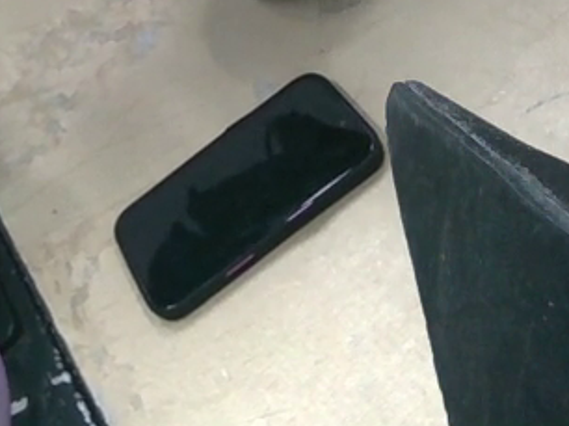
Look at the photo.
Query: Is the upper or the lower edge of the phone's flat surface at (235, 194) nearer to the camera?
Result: the lower edge
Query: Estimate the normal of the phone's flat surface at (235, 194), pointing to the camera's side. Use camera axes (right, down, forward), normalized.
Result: (-0.34, -0.40, -0.85)
